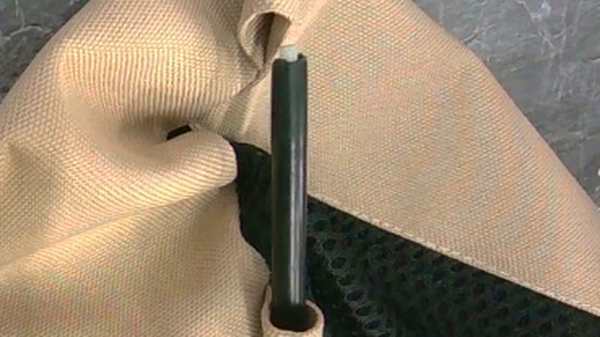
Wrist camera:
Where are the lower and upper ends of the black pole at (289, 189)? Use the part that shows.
(288, 329) and (289, 47)
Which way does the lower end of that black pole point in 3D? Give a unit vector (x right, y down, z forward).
[0.01, 0.97, 0.24]
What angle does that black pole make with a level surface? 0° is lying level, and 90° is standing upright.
8°
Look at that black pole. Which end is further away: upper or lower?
the lower end
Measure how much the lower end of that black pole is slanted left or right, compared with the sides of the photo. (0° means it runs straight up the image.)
0°
